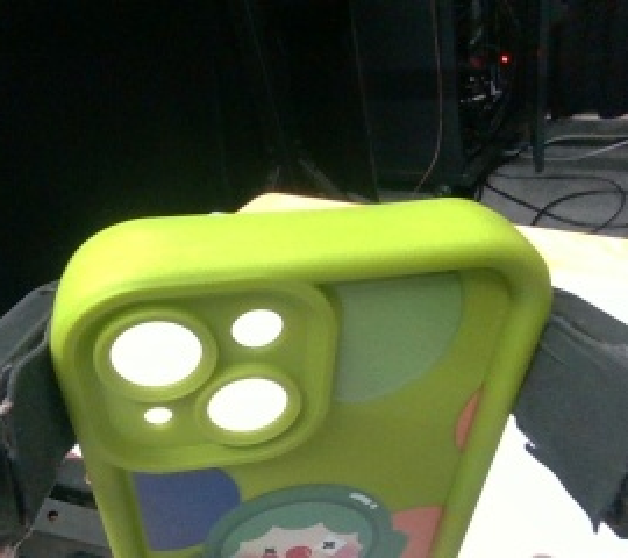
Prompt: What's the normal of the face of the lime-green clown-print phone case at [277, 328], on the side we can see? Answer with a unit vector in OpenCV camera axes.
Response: x=0.23, y=0.46, z=-0.86

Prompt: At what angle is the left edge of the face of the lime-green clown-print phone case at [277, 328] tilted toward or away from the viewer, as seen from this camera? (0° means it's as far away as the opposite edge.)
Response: 12° toward the viewer

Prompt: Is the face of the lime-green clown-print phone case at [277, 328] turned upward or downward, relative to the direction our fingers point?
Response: downward

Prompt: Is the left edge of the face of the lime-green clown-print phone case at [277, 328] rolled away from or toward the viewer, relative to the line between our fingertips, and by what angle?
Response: 6° toward the viewer

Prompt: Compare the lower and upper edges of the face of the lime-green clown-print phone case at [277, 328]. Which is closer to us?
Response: the upper edge

